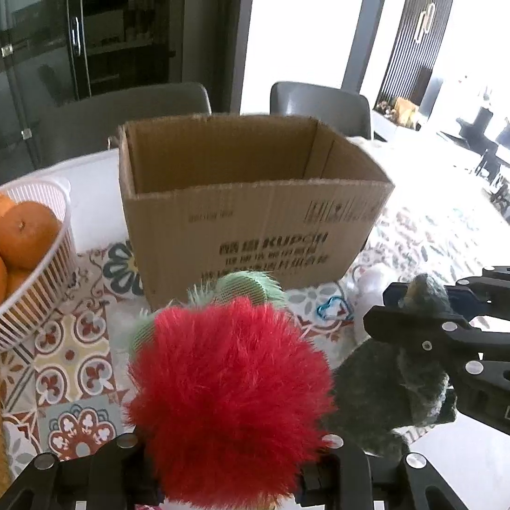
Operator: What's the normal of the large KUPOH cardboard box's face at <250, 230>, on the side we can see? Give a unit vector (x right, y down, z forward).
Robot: x=0.31, y=0.74, z=-0.60
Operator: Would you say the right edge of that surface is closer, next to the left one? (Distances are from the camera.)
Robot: no
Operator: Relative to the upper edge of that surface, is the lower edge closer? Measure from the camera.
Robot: no
